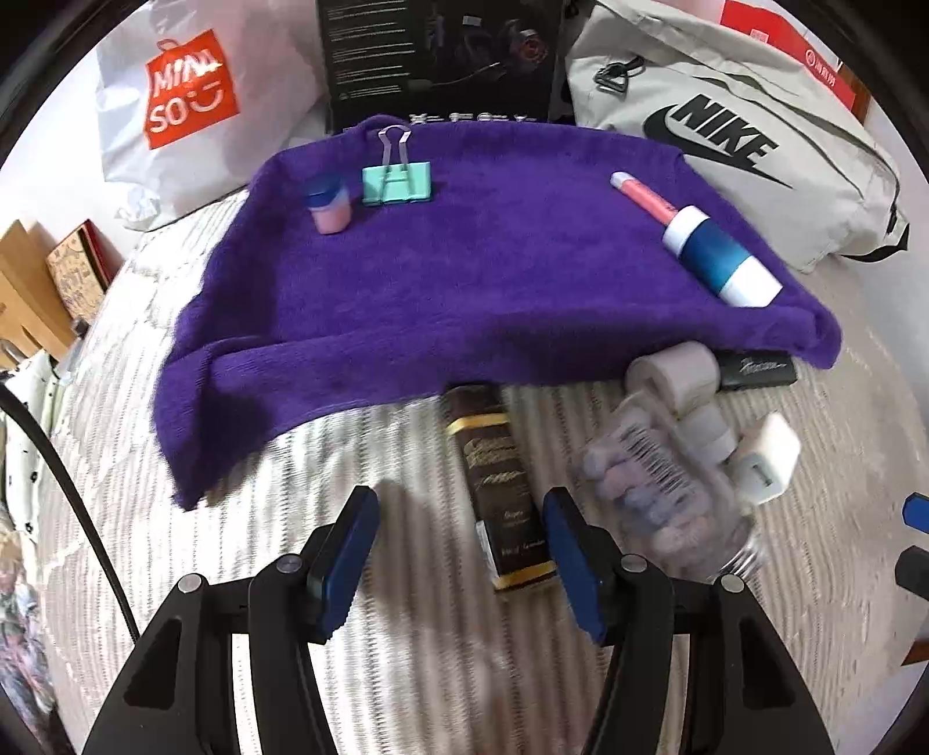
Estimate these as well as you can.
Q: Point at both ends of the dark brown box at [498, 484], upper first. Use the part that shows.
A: [468, 383] and [527, 585]
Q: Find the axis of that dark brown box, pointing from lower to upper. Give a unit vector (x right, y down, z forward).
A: [-0.23, -0.80, 0.55]
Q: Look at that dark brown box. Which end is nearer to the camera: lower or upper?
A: lower
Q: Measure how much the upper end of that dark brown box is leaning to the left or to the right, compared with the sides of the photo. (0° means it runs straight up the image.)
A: left by 16°
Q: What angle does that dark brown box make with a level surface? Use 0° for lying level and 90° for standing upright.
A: 4°
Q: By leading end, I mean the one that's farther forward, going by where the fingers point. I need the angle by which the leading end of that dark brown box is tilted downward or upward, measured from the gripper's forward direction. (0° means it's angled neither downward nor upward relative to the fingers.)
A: up by 44°
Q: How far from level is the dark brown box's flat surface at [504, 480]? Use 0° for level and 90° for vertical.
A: 6°
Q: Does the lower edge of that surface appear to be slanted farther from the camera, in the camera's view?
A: no
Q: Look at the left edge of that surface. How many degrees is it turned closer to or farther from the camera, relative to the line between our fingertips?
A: closer by 2°
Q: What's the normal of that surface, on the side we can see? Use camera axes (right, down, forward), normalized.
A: [0.06, -0.57, -0.82]
